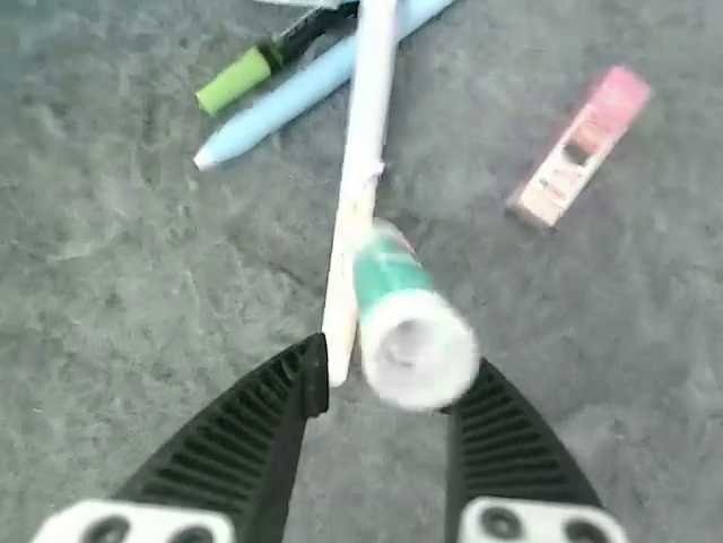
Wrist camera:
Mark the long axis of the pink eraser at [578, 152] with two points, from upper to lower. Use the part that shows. [635, 75] and [527, 220]
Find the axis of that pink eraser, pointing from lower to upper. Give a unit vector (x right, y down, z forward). (0.60, -0.80, -0.01)
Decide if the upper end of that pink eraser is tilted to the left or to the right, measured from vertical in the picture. right
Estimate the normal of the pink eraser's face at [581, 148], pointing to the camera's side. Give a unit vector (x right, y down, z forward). (0.03, 0.03, -1.00)
